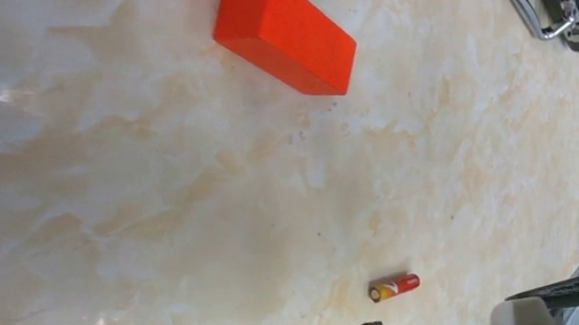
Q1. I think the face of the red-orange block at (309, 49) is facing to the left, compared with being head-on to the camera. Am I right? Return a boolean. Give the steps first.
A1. Normal (right, down, forward): [0.68, 0.07, -0.73]
Result: False

